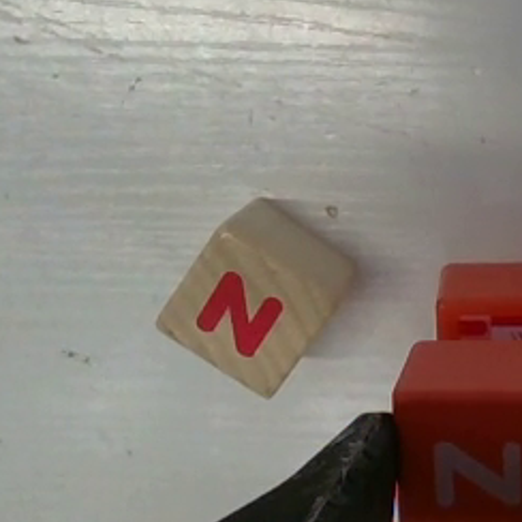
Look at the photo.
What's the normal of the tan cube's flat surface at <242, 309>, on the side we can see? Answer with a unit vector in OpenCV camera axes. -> x=-0.22, y=0.23, z=-0.95
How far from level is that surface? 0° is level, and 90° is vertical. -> 2 degrees
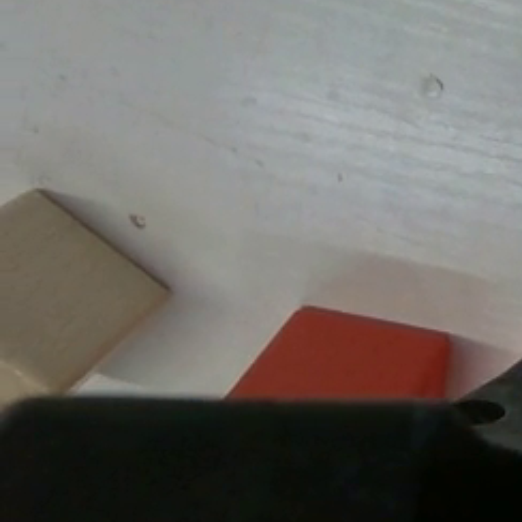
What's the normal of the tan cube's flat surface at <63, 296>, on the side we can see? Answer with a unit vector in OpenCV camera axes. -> x=0.48, y=-0.51, z=-0.71
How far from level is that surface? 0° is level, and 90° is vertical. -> 87 degrees
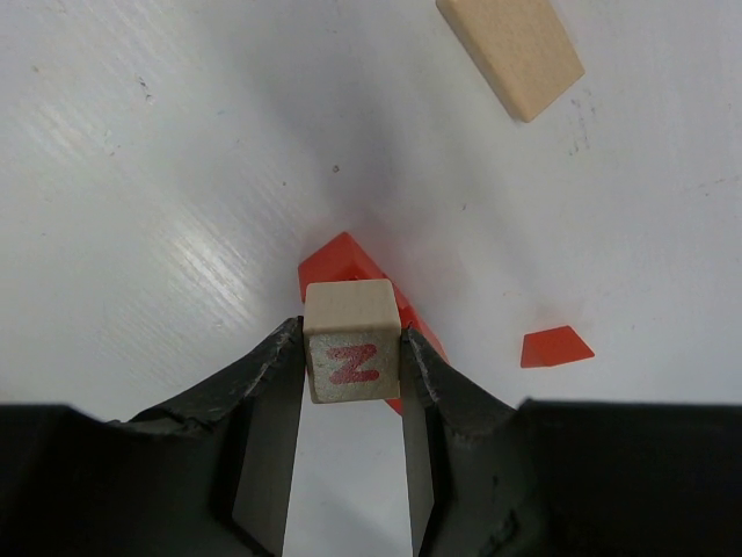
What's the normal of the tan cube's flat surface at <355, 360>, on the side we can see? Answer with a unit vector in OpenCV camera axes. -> x=0.11, y=0.47, z=-0.88
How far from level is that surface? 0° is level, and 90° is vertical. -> 7 degrees
